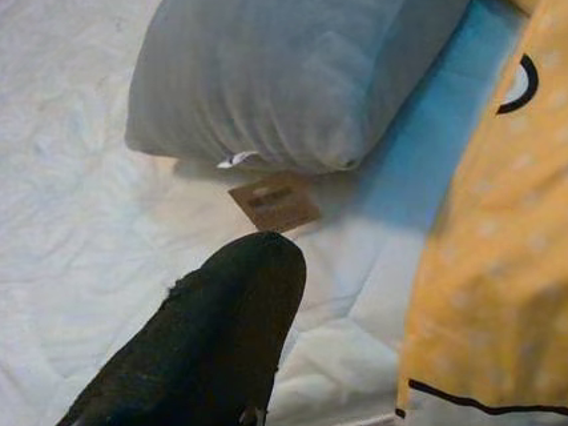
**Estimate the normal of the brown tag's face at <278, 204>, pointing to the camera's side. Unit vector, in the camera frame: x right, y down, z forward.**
(-0.06, 0.78, -0.63)

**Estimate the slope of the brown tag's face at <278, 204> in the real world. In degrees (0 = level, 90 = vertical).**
90°

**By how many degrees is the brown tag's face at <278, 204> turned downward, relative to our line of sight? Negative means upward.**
50

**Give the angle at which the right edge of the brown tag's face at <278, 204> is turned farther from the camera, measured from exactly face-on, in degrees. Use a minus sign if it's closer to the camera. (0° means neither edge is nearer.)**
-6

